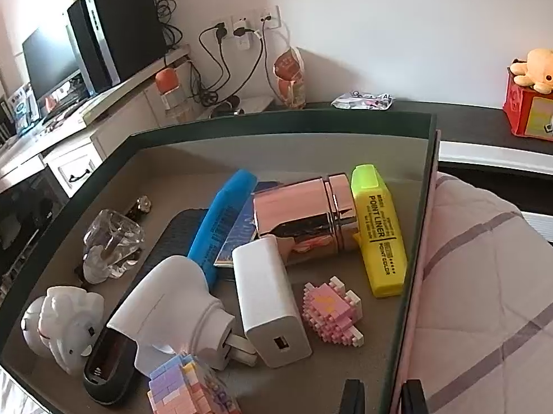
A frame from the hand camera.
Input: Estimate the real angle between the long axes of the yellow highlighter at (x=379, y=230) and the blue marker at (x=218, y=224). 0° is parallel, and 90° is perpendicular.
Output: 15 degrees
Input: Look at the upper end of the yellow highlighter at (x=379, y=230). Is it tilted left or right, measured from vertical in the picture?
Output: left
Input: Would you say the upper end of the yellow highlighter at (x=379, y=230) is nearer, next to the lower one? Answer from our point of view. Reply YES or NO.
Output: NO
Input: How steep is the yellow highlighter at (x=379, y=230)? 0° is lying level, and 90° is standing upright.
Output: 4 degrees
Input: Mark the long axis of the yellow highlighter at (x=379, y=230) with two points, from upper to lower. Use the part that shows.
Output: (x=364, y=164) and (x=393, y=296)
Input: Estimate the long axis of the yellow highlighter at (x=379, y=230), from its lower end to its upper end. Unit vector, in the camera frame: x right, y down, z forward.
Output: [0.02, -0.69, 0.73]
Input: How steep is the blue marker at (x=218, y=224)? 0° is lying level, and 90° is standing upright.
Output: 3 degrees
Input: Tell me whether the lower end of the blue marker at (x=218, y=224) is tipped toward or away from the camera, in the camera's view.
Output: toward the camera
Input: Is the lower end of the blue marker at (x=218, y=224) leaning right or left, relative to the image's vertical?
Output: left
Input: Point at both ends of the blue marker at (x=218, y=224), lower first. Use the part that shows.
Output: (x=193, y=280) and (x=246, y=170)
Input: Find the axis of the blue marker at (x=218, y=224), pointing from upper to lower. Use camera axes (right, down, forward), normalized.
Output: [-0.27, 0.70, -0.67]
